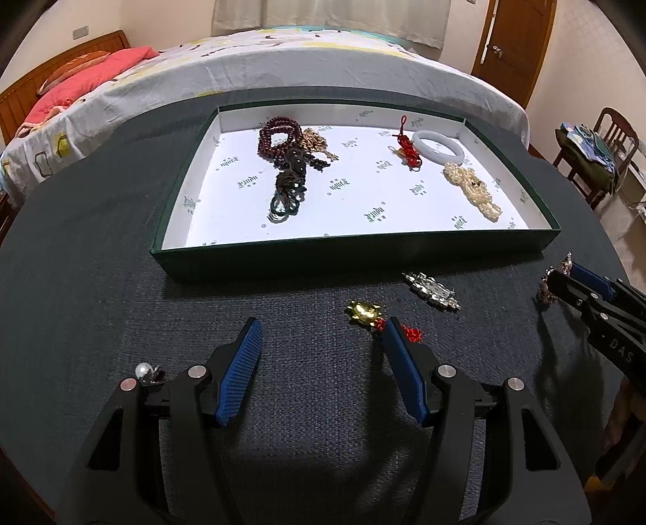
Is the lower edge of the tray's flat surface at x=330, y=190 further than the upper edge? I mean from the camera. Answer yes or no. No
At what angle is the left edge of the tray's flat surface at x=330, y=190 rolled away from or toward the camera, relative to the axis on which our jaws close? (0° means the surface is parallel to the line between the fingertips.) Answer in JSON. {"direction": "toward", "degrees": 3}
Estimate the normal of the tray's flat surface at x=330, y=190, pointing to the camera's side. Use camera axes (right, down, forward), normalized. [0.07, -0.55, -0.83]
